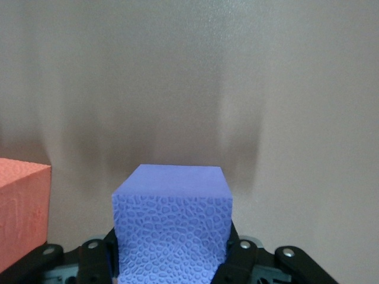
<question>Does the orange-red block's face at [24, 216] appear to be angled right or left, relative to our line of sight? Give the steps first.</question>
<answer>Normal (right, down, forward): [0.99, 0.15, 0.00]
Result: Right.</answer>
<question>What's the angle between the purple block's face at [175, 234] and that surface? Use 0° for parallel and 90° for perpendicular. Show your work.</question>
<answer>Normal (right, down, forward): [-0.03, 0.13, -0.99]
Other normal: [0.99, 0.15, 0.00]
Result: 89 degrees.</answer>
